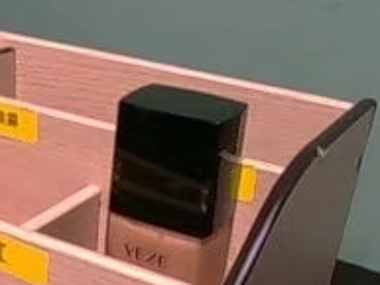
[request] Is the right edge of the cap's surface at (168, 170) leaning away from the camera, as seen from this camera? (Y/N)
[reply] N
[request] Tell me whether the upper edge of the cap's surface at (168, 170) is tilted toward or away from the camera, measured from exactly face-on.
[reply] toward
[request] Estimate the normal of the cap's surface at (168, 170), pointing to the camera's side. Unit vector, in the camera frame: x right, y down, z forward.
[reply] x=-0.38, y=0.26, z=-0.89
